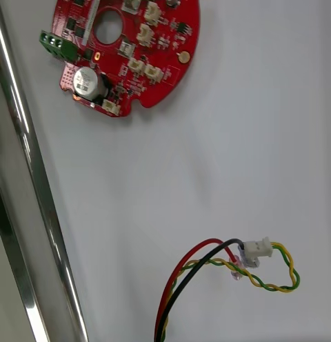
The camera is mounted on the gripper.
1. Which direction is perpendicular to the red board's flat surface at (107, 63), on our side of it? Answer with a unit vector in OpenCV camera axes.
[-0.23, 0.00, -0.97]
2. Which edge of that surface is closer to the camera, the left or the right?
The right edge.
